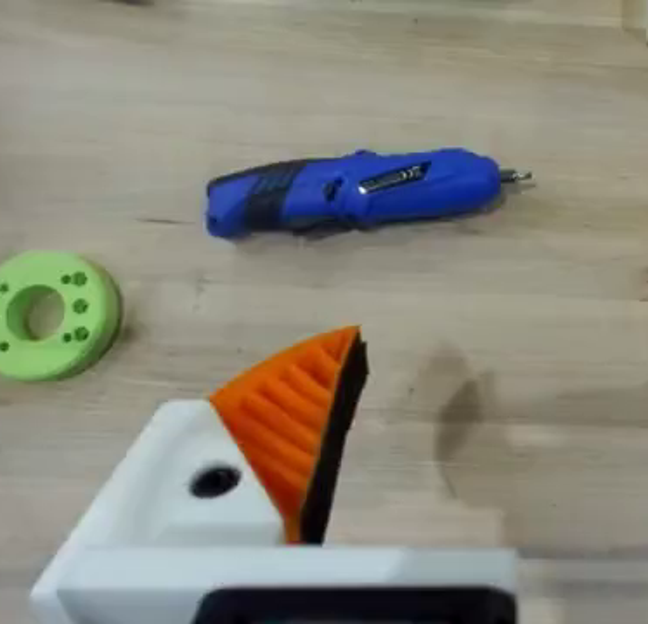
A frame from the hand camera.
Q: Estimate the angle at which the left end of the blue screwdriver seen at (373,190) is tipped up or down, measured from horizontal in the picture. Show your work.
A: Ends: left (202,204); right (529,177)
Result: 5° down
